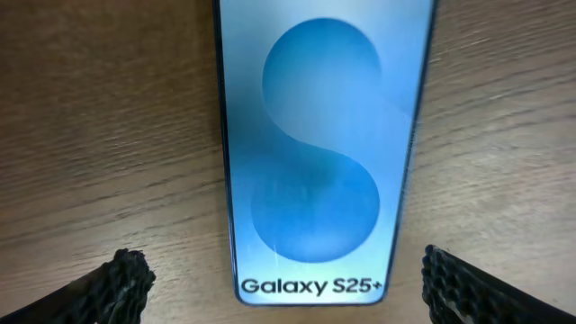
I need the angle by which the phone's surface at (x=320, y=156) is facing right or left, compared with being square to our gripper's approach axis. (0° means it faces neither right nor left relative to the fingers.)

Right by 1°.

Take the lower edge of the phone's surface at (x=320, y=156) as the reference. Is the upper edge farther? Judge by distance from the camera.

No.

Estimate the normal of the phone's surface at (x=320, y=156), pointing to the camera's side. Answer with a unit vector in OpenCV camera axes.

(0.02, 0.35, -0.94)

